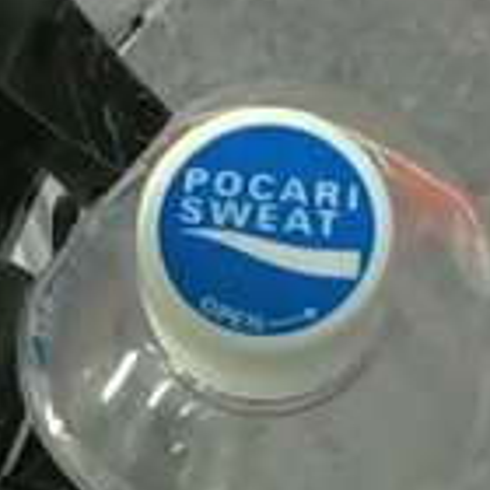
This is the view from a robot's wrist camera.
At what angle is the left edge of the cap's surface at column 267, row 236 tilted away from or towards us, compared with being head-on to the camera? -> 5° away.
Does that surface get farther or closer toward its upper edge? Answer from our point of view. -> Farther.
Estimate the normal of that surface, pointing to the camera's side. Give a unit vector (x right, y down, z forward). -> x=-0.10, y=-0.20, z=-0.98
